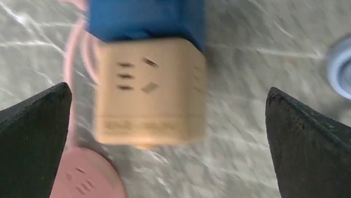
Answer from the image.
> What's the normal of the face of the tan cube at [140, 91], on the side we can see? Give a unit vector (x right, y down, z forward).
x=-0.22, y=-0.03, z=-0.98
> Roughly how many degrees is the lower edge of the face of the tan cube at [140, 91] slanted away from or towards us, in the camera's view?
Towards by 3°.
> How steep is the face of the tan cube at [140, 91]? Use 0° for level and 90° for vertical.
18°.
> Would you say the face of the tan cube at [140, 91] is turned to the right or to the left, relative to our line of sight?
Left.
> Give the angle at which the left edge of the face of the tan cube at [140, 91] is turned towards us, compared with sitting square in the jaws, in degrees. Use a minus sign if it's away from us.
-11
